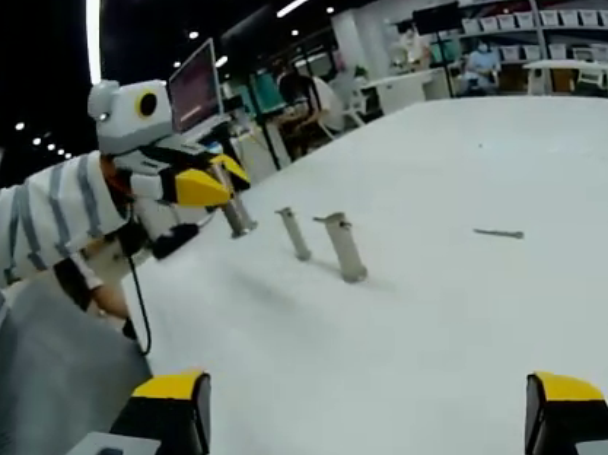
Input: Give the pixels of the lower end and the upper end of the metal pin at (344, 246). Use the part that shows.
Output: (357, 281) and (332, 211)
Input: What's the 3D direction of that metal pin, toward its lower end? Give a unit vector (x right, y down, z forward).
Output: [0.35, 0.85, 0.39]
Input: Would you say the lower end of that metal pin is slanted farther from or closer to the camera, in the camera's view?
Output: farther
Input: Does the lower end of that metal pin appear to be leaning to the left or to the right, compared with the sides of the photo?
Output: right
